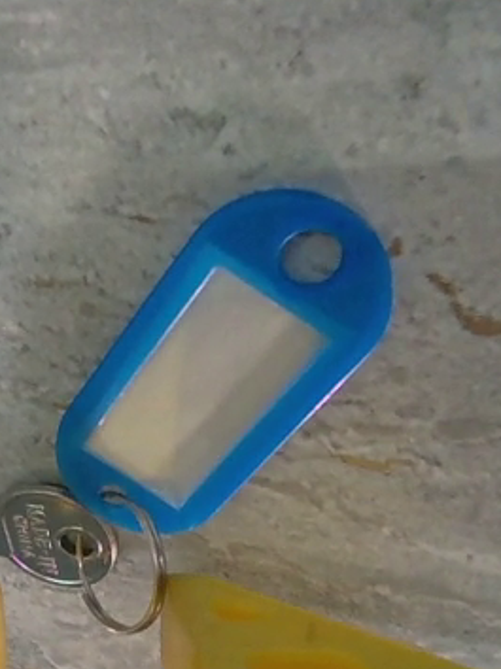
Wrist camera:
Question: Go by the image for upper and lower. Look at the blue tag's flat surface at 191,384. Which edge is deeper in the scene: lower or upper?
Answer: lower

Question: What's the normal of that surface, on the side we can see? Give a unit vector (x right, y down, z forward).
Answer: x=-0.15, y=0.42, z=-0.90

